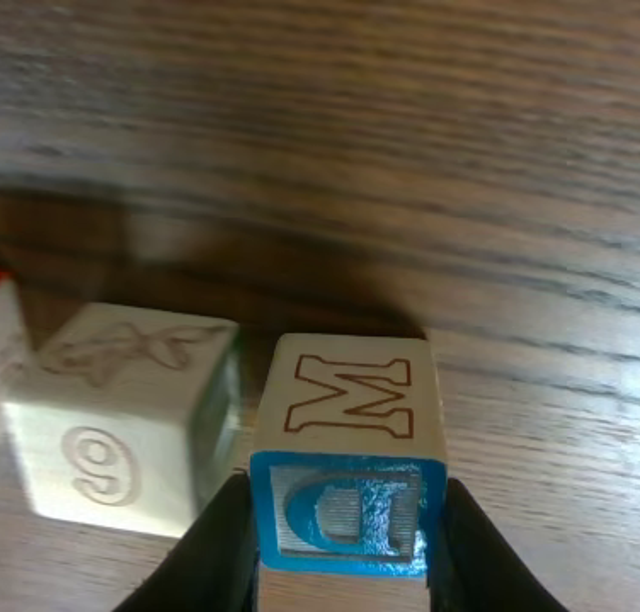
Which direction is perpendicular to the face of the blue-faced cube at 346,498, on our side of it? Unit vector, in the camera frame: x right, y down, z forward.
(-0.07, 0.37, -0.93)

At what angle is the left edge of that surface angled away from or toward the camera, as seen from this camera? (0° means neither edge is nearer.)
2° away from the camera

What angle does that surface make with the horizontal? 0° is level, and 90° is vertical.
9°

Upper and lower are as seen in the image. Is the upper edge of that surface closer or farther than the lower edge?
closer

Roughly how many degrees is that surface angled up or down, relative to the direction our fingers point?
3° up

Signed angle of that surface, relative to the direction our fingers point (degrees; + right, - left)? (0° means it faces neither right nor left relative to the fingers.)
-1

